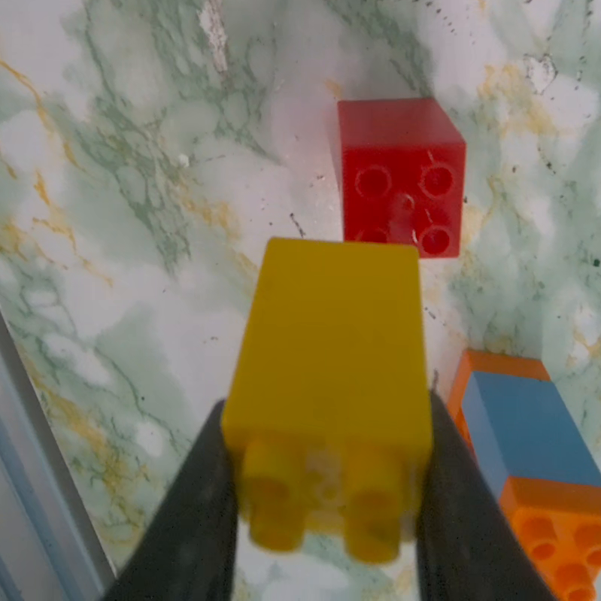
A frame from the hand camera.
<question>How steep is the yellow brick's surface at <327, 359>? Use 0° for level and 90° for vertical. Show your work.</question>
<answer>Normal (right, down, forward): x=0.05, y=-0.64, z=-0.77
Up: x=0.00, y=0.59, z=-0.81
Result: 76°</answer>
